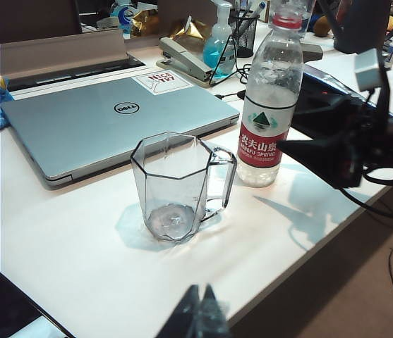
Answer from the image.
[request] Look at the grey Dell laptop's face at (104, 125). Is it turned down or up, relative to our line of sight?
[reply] up
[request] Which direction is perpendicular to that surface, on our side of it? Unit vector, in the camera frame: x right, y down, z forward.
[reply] x=0.04, y=-0.78, z=-0.63
